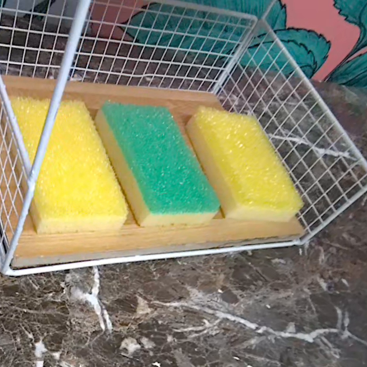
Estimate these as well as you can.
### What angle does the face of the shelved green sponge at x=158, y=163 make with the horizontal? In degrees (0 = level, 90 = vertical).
0°

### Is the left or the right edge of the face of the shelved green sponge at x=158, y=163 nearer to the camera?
left

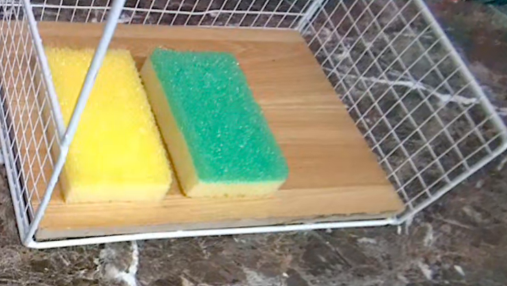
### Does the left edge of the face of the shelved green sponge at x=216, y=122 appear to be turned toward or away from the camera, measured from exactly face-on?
toward

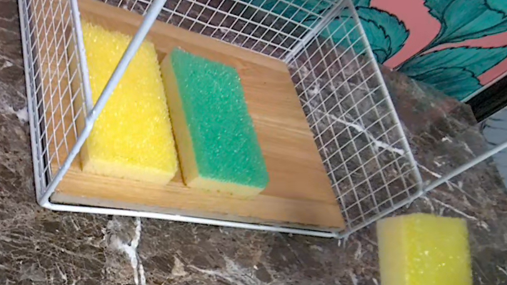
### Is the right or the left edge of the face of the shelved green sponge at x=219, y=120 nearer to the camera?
left

